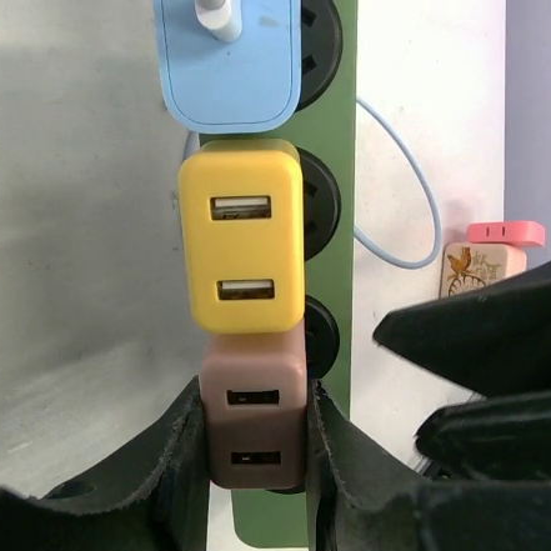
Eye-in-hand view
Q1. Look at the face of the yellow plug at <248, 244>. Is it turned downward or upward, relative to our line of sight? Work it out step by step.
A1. Normal (right, down, forward): (0.02, 0.32, -0.95)
Result: Downward

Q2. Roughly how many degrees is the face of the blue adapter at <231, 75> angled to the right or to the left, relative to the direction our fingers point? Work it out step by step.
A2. Normal (right, down, forward): (0.05, 0.32, -0.94)
Fingers: (0.01, -0.71, 0.71)
Result: To the right by 4 degrees

